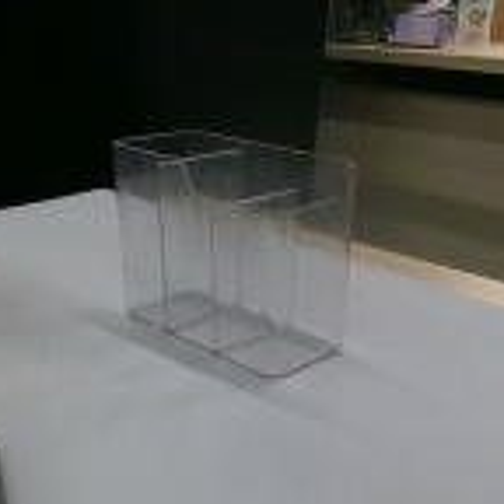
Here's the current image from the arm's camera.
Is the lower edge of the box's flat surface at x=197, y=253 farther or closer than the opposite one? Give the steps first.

Normal (right, down, forward): (-0.71, 0.21, -0.67)
Result: Farther.

